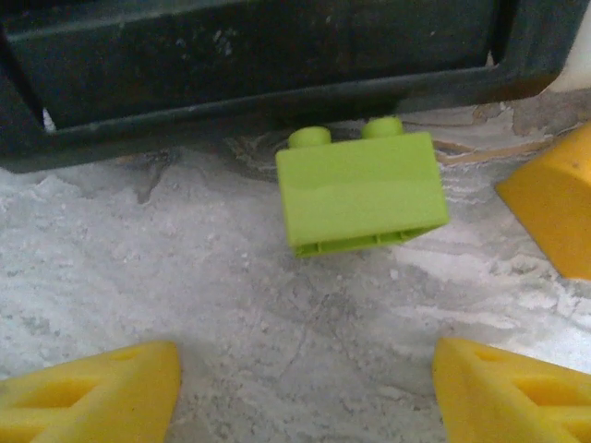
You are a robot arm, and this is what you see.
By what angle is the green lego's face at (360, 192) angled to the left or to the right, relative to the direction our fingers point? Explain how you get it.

Normal (right, down, forward): [-0.02, -0.17, -0.98]
Fingers: [0.02, -0.43, 0.90]
Result: 0 deg.

